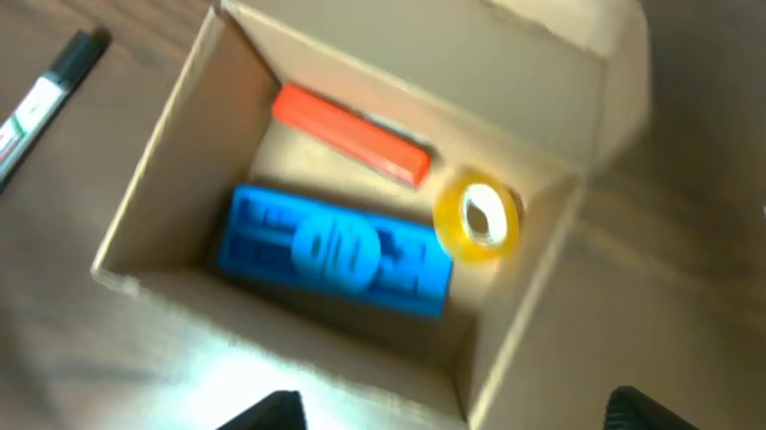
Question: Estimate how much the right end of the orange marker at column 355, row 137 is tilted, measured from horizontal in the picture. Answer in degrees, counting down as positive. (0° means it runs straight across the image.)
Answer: 27

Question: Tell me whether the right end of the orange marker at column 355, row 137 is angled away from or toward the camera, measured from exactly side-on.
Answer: Toward

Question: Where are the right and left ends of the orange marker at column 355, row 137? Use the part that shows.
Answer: column 426, row 173 and column 277, row 97

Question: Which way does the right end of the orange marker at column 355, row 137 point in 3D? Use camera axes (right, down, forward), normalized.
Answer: [0.87, 0.45, -0.22]

